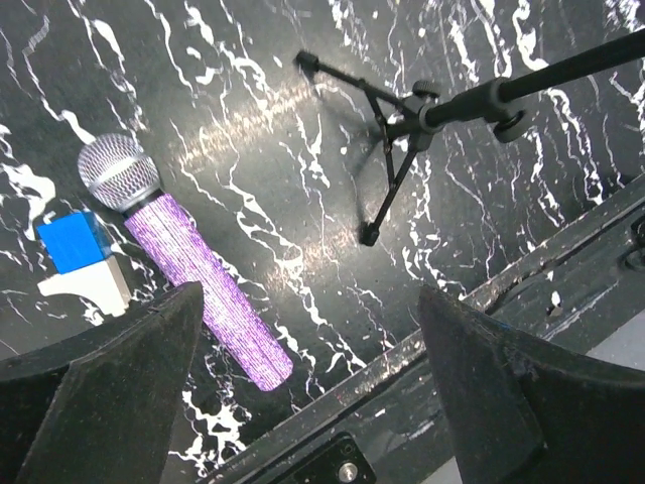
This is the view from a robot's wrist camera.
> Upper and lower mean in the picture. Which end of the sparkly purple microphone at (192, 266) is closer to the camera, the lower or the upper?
Upper.
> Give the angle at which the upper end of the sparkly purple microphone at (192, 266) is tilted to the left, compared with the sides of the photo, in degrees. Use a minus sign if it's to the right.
39
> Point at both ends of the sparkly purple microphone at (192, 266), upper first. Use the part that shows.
(92, 140) and (283, 380)
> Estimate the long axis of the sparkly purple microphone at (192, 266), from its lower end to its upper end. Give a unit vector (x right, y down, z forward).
x=-0.53, y=-0.80, z=-0.28
